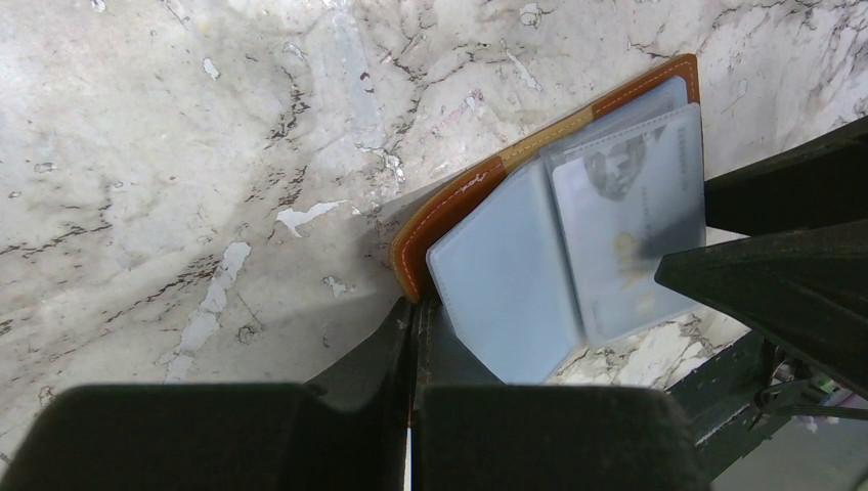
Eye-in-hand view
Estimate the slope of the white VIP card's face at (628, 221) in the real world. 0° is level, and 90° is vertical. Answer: 15 degrees.
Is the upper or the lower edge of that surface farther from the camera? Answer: The lower edge.
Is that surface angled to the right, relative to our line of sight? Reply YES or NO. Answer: YES
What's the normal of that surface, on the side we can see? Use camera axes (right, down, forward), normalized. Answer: (0.22, 0.39, -0.90)
